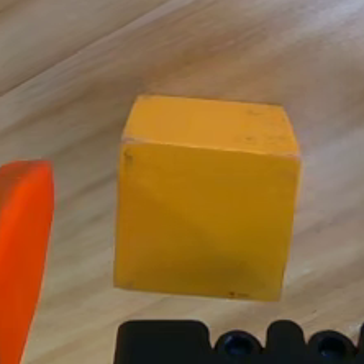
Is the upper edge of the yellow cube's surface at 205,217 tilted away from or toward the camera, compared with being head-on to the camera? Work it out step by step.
Normal (right, down, forward): x=-0.12, y=0.39, z=-0.91
Result: toward
